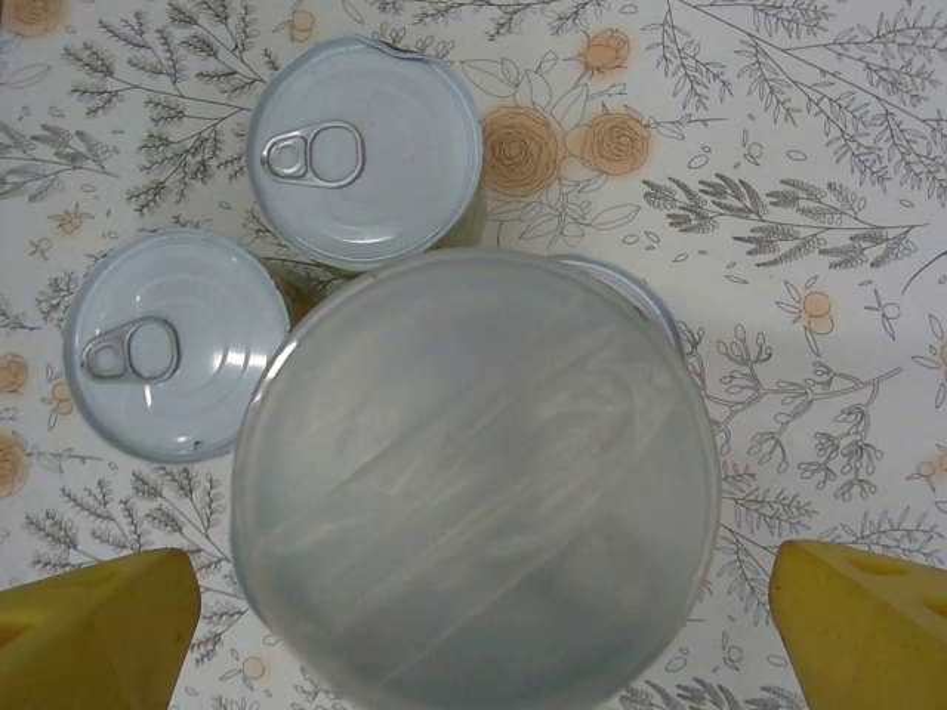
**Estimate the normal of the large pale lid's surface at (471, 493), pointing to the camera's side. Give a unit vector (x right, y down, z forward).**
x=-0.04, y=-0.10, z=-0.99

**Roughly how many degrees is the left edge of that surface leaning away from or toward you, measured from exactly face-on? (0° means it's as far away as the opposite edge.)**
away from me by 3°

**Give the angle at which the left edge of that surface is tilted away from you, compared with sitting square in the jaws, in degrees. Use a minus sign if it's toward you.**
2

